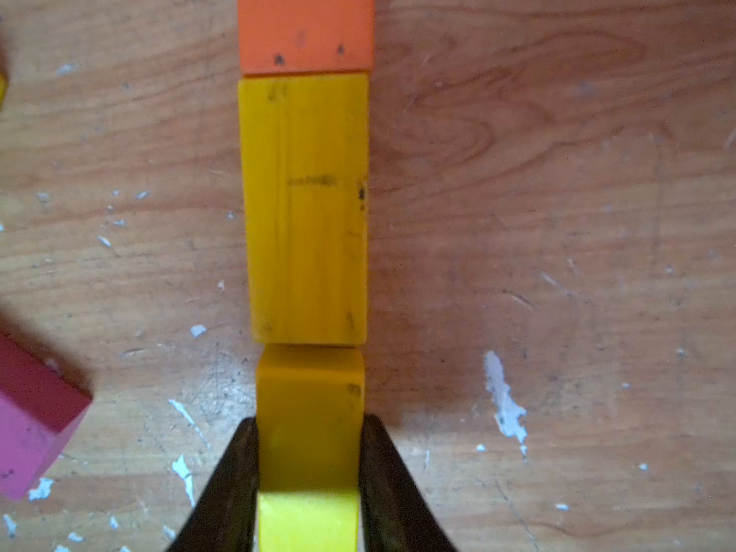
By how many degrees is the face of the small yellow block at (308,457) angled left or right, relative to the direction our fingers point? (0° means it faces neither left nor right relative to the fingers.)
3 deg left.

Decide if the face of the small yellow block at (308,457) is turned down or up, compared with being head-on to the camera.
Down.

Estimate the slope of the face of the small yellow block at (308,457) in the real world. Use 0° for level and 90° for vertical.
3 deg.

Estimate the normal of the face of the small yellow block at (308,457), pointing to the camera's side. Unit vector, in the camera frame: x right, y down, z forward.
x=0.10, y=0.23, z=-0.97

